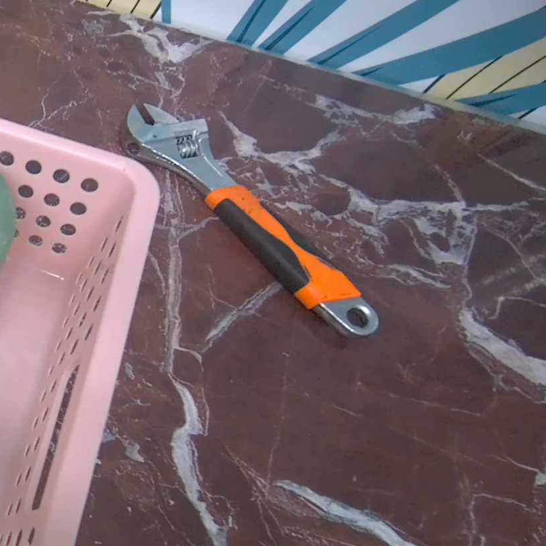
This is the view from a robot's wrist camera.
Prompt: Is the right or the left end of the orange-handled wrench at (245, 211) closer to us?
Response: The right end.

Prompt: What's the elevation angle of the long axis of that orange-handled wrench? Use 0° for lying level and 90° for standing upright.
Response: 1°.

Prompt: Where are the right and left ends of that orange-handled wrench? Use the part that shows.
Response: (369, 335) and (135, 102)

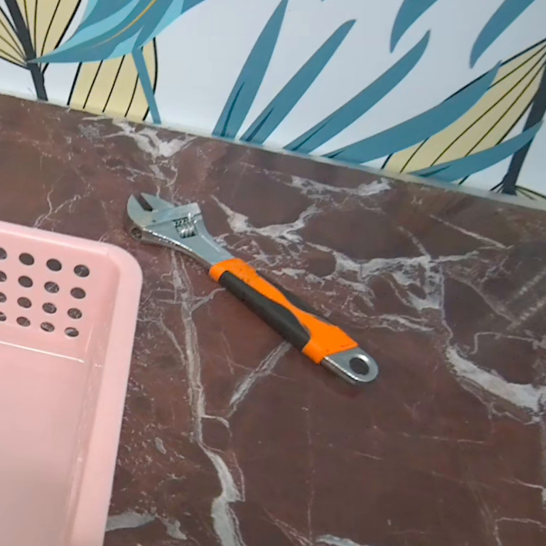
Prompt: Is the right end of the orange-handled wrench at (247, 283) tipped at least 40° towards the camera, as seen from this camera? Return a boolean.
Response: False

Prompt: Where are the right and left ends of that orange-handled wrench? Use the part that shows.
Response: (370, 383) and (133, 192)

